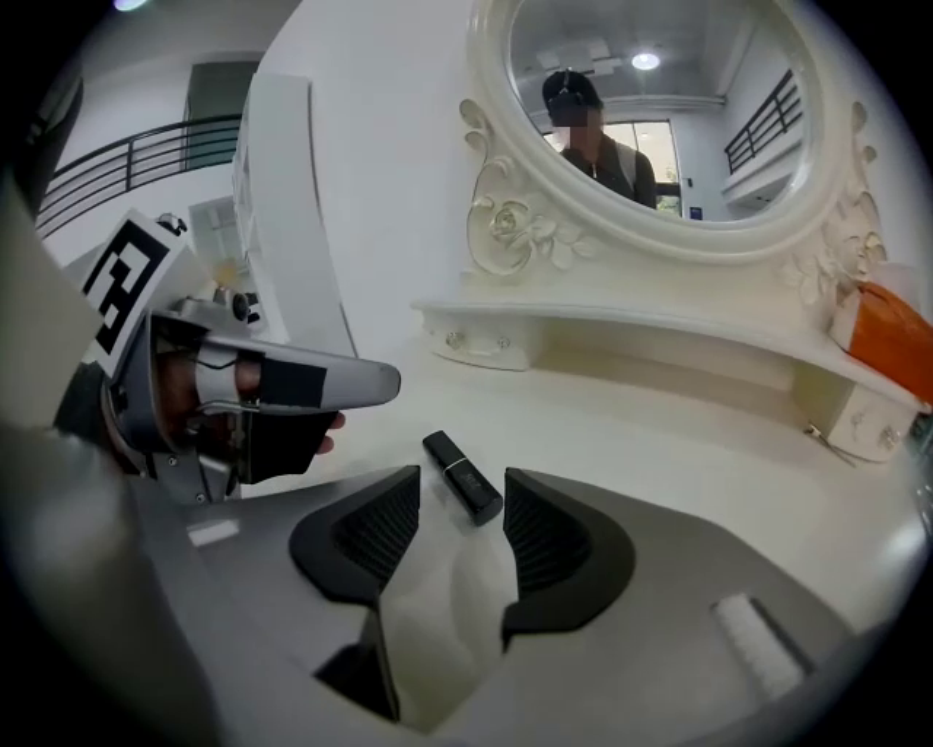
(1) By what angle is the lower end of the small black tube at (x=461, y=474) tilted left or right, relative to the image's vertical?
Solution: Right by 38 deg
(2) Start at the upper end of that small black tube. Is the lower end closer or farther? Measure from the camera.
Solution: Closer
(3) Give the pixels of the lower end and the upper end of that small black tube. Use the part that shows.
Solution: (x=494, y=516) and (x=431, y=433)
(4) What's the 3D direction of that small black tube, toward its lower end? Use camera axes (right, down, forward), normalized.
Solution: x=0.54, y=0.38, z=-0.75
